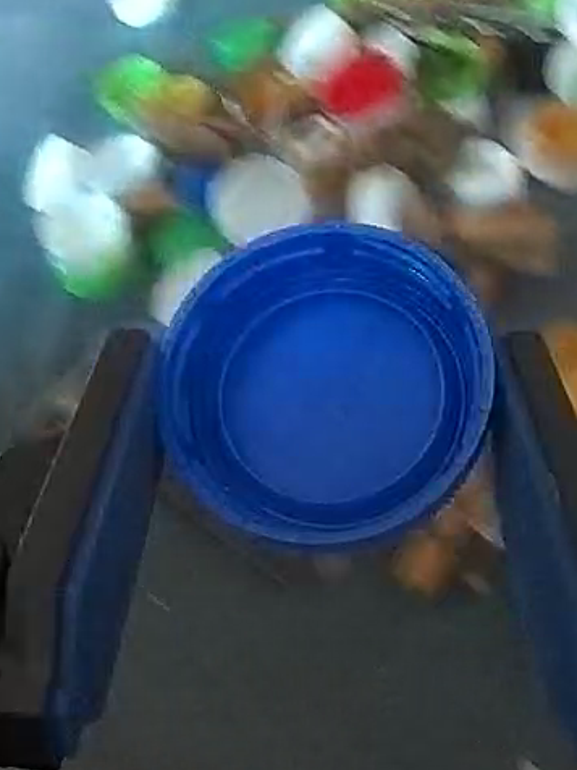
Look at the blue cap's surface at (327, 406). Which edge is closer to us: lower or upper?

Lower.

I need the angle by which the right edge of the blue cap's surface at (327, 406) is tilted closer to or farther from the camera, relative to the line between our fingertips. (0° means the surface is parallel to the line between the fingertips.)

Closer by 8°.

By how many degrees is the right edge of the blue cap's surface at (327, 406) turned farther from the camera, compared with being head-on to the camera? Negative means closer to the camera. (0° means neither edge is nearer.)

-8

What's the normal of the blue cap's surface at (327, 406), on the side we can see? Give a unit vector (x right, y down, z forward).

x=-0.16, y=-0.32, z=-0.93

